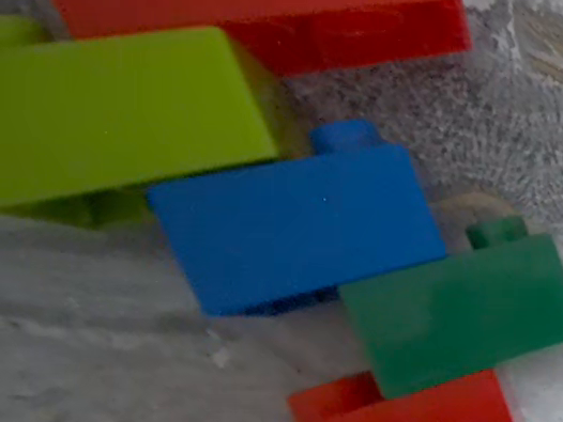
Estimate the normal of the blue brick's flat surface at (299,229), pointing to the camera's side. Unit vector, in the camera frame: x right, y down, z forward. [-0.22, -0.08, -0.97]
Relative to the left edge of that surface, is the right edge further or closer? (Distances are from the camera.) closer
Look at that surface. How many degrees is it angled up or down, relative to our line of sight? 4 degrees up
